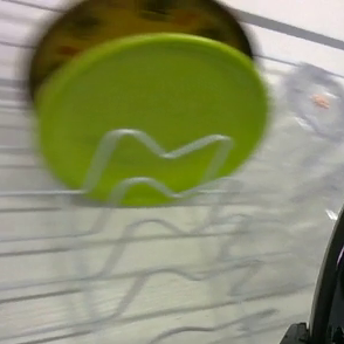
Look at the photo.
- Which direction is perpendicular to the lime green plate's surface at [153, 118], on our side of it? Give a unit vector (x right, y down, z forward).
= [0.26, 0.74, -0.62]
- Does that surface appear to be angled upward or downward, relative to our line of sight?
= down
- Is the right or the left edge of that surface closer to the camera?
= left
